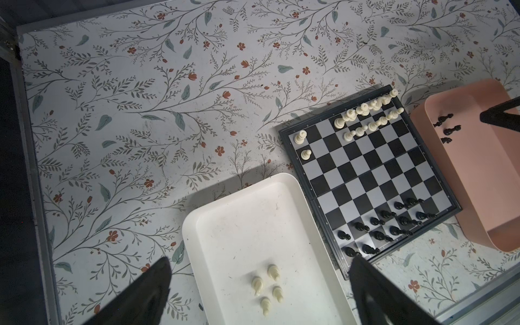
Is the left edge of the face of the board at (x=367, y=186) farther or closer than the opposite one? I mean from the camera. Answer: Closer
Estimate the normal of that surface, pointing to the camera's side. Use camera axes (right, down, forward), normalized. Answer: (0.08, -0.22, -0.97)
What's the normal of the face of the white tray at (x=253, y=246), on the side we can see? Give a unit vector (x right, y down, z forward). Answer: (0.08, -0.21, -0.97)
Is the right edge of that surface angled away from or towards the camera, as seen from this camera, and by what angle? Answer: 3 degrees away
